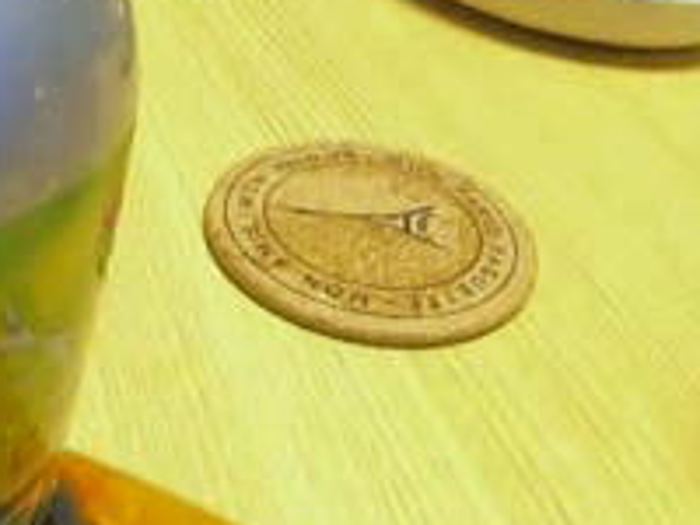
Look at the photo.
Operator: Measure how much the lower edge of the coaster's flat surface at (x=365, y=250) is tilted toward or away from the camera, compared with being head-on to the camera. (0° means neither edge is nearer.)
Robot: 54 deg toward.
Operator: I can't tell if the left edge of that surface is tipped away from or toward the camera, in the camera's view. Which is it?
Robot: Toward.
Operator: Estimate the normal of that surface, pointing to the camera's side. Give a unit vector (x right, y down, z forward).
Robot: (0.20, -0.79, -0.58)
